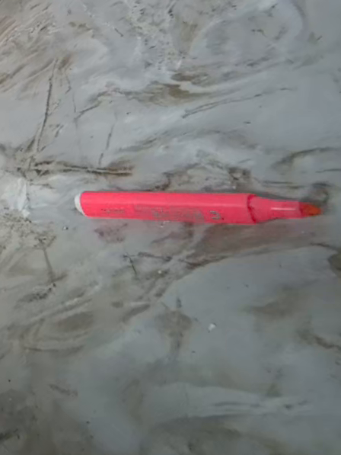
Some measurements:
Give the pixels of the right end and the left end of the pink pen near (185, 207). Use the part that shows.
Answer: (321, 211) and (76, 205)
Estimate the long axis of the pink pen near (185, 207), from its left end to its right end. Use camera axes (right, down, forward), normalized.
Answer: x=0.89, y=-0.02, z=-0.45
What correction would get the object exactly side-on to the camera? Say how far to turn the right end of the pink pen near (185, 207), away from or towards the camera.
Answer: turn it away from the camera by 26°
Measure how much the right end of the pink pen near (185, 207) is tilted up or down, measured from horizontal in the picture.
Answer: down by 1°
